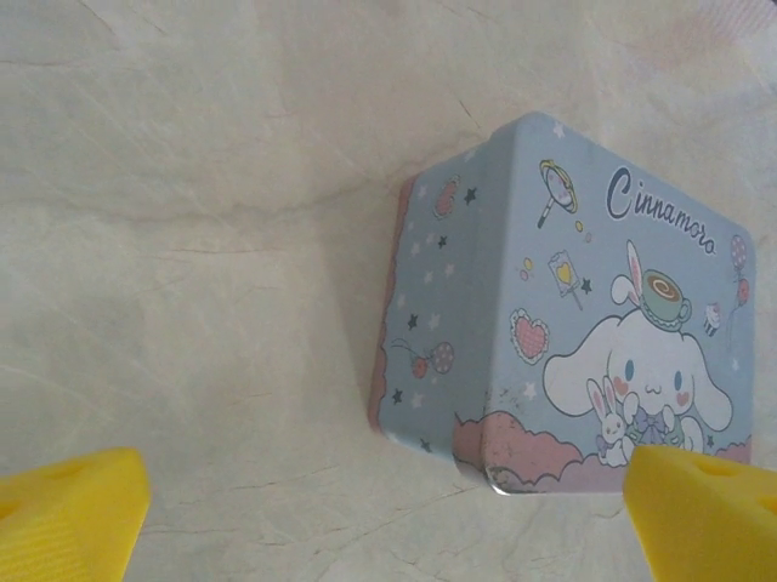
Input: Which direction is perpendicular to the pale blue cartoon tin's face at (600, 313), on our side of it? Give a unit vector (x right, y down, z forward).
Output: [0.52, -0.06, -0.85]
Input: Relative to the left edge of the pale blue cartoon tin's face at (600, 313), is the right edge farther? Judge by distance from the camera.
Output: Yes
